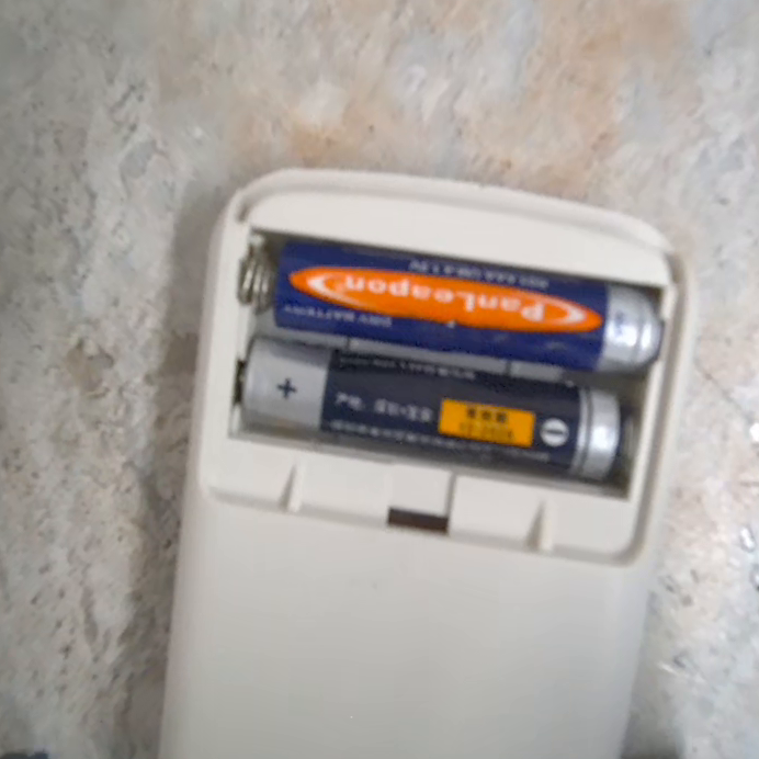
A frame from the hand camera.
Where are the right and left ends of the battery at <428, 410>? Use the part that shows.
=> <626, 446> and <240, 376>
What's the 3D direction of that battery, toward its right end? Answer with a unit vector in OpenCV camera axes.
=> [0.99, 0.16, -0.03]
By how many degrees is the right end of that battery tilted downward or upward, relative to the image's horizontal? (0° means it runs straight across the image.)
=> down by 10 degrees
